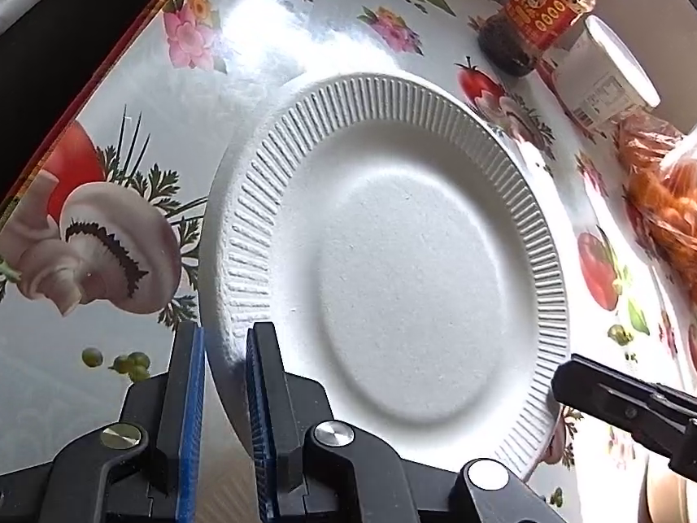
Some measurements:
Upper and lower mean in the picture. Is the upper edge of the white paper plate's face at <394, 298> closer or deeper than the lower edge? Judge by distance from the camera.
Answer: deeper
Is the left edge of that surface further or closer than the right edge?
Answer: closer
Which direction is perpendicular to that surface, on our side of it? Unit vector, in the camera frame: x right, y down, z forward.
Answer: [0.58, -0.23, -0.78]
